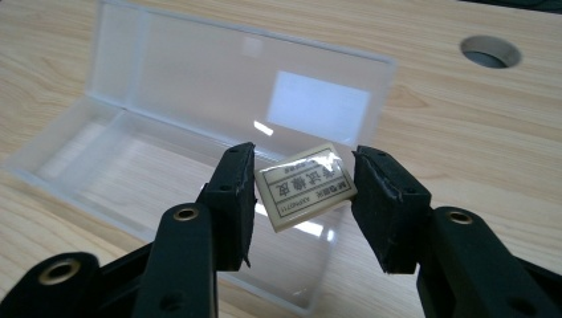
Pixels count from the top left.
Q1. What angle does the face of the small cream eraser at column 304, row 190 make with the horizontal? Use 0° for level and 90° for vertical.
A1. 12 degrees.

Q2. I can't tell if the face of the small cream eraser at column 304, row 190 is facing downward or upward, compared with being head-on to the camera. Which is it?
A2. Up.

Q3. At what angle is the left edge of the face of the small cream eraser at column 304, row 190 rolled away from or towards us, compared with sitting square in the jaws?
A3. Towards by 3 degrees.

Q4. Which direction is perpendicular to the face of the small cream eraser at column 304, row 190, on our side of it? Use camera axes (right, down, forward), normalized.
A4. (0.06, -0.42, -0.91)

